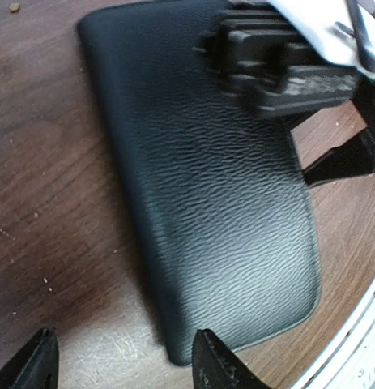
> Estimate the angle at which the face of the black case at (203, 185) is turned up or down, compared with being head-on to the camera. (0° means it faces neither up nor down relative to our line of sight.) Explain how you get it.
Normal (right, down, forward): x=0.23, y=-0.13, z=-0.97
Result: Up by 9°
